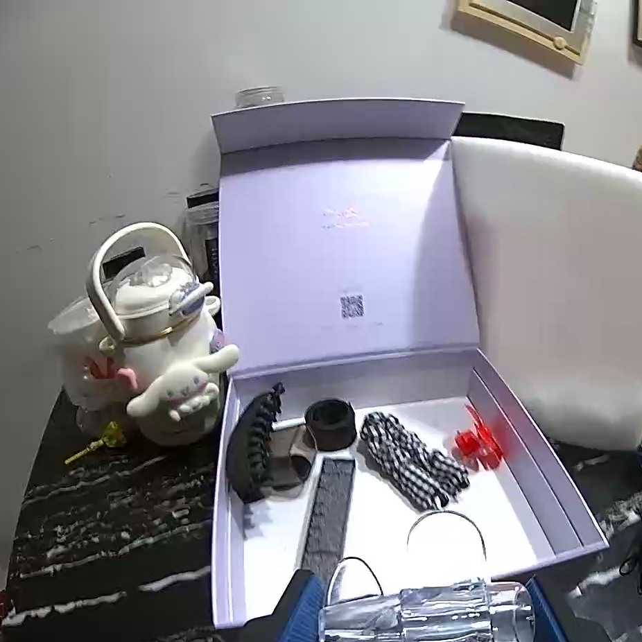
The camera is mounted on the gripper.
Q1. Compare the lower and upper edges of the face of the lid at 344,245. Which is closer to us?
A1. lower

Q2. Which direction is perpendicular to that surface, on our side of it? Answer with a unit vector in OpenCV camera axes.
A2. (0.01, -0.19, -0.98)

